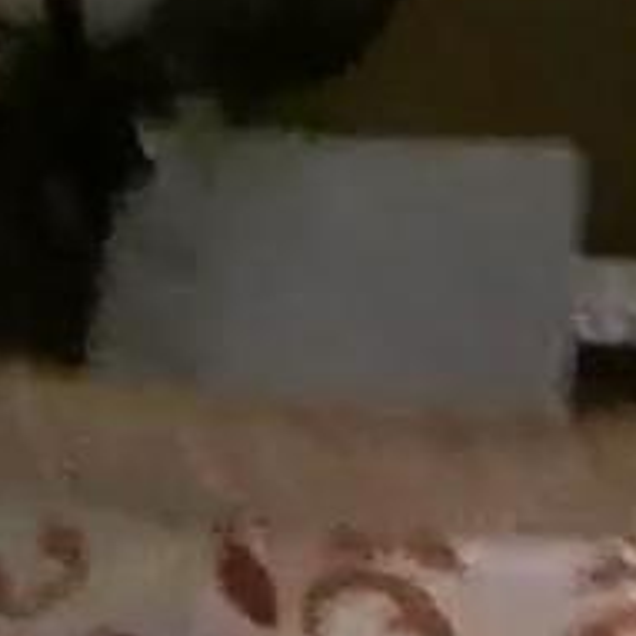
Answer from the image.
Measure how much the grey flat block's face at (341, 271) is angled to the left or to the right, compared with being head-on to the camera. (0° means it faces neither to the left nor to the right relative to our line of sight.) 0 degrees
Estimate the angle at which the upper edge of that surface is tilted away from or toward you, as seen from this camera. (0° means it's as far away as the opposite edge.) 11 degrees away
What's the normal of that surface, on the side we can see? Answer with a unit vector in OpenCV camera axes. [0.00, -0.18, -0.98]
